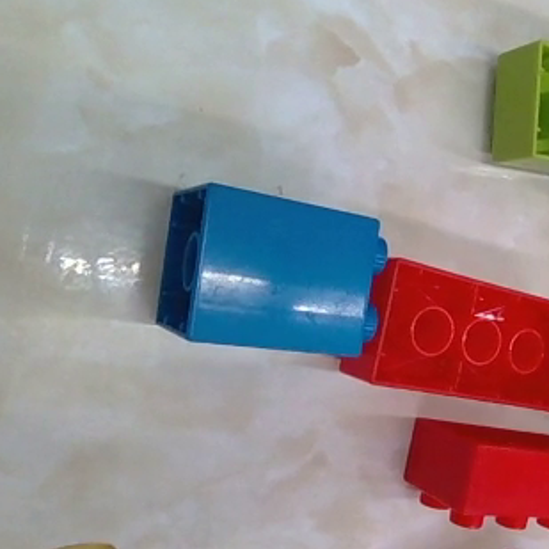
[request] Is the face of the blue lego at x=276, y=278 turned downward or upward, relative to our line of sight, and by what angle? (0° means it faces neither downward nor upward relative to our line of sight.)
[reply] 2 deg down.
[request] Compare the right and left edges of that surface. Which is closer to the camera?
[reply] Left.
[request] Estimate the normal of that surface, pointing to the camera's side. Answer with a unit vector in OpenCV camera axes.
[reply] x=0.33, y=0.02, z=-0.94
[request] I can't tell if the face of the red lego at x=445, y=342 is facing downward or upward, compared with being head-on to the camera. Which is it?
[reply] Down.
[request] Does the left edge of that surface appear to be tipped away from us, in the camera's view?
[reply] No.
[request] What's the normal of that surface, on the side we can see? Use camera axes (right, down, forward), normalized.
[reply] x=0.33, y=0.13, z=-0.93
